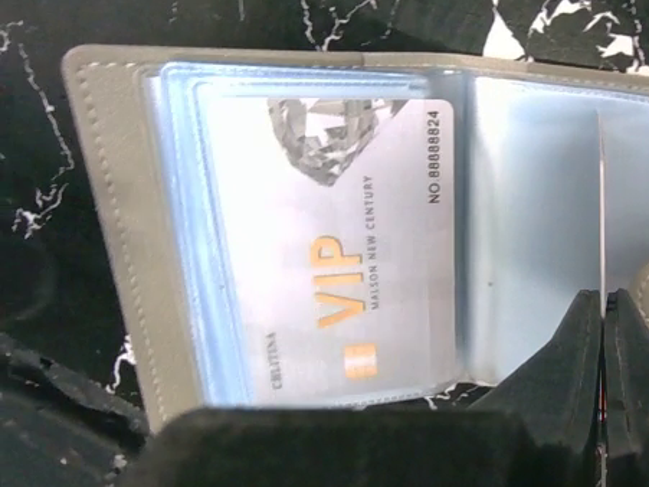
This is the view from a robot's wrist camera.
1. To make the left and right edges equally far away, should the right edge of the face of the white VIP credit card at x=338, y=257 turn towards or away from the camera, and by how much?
turn it away from the camera by 6 degrees
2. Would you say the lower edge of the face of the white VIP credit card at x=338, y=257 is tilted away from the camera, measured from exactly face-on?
yep
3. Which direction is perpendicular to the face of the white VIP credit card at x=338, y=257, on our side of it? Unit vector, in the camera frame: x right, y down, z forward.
x=-0.11, y=0.42, z=-0.90
